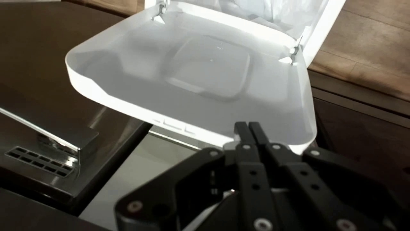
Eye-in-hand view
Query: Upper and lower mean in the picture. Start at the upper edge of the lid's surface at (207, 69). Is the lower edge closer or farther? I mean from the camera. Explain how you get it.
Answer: Normal (right, down, forward): x=0.22, y=-0.73, z=-0.64
Result: closer
